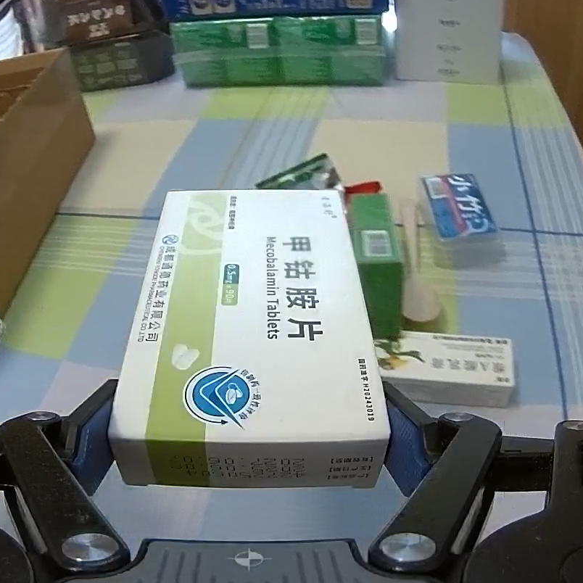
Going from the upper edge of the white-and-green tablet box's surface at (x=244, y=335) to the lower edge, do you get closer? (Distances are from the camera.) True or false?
True
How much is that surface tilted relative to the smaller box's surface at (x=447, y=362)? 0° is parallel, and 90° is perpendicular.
9°
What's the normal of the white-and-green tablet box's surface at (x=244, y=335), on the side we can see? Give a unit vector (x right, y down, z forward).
(0.04, -0.73, -0.68)
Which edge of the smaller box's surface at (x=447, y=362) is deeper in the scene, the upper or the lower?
Upper
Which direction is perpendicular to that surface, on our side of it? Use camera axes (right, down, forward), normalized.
(-0.09, -0.66, -0.75)
